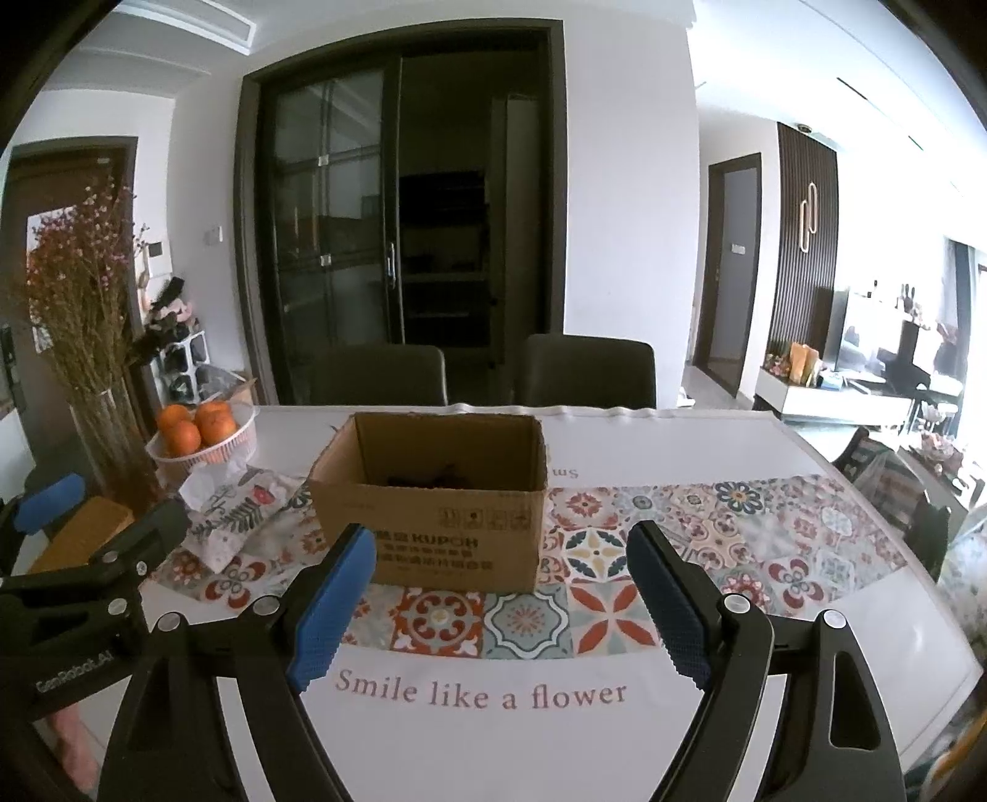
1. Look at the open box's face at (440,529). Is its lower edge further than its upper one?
Yes
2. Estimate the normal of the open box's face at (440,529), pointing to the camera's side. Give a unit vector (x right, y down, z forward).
x=-0.07, y=0.42, z=-0.91
